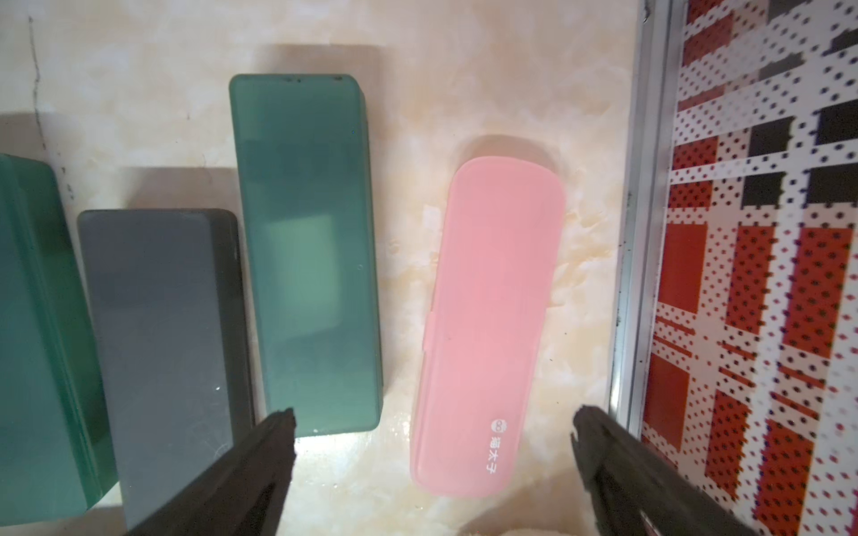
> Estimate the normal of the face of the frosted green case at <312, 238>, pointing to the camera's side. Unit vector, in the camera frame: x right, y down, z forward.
[0.08, 0.16, -0.98]
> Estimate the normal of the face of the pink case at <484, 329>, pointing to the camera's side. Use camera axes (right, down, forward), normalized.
[0.08, 0.14, -0.99]
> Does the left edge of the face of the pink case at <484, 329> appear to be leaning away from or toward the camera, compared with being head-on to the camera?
Toward
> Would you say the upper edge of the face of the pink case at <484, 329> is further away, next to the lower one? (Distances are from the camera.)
No
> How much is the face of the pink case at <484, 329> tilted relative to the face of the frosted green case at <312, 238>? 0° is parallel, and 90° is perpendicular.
1 deg
